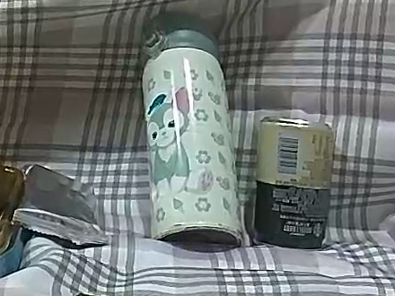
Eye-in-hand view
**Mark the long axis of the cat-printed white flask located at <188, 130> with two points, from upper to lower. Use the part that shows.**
<174, 14> and <198, 248>

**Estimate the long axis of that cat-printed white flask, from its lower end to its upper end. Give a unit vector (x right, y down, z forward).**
[-0.08, -0.87, 0.49]

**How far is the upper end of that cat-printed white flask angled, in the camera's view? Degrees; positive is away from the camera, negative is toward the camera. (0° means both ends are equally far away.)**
32

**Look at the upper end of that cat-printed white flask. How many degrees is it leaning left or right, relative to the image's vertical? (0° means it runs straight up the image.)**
6° left.

